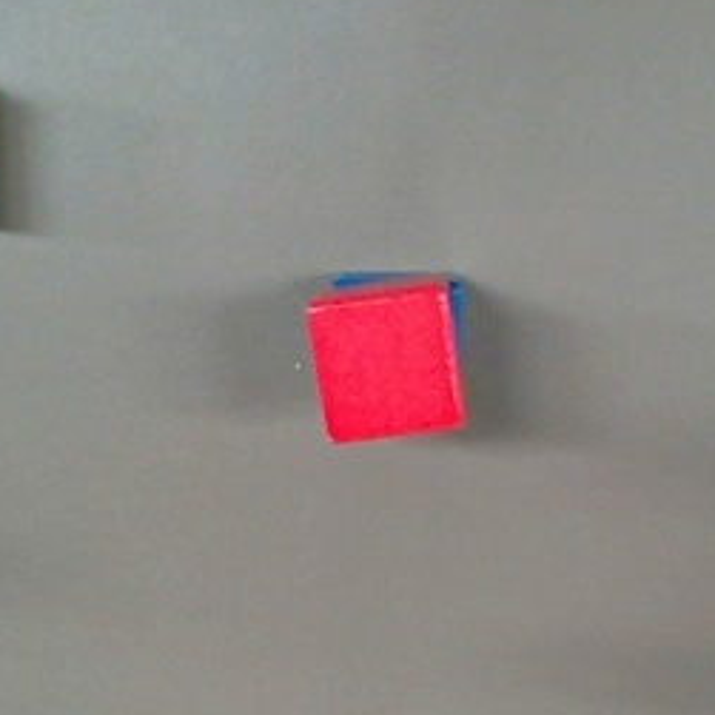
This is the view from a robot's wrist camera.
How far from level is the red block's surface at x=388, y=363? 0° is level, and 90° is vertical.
1 deg.
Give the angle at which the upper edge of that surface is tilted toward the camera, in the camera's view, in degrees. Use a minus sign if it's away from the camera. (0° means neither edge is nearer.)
7
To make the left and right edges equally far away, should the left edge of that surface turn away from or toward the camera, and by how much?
Turn it 4 deg toward the camera.
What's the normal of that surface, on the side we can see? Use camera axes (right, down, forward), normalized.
(-0.10, 0.12, -0.99)
